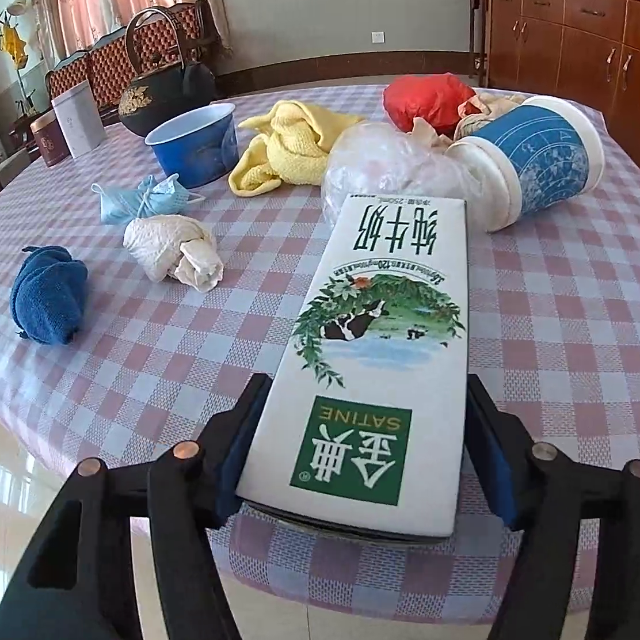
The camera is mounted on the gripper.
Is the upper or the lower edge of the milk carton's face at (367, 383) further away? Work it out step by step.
Normal (right, down, forward): x=-0.16, y=-0.61, z=-0.78
Result: Upper
